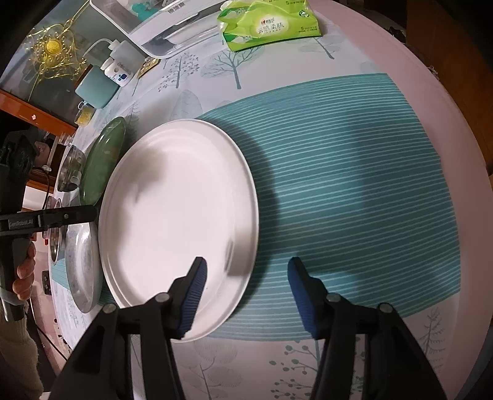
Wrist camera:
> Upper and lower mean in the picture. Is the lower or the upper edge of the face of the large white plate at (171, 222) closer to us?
lower
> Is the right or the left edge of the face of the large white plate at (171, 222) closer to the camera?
right
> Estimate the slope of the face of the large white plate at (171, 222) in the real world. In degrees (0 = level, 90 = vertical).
1°
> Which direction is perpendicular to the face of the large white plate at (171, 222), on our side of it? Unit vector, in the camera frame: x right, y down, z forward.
x=-0.35, y=-0.21, z=-0.91
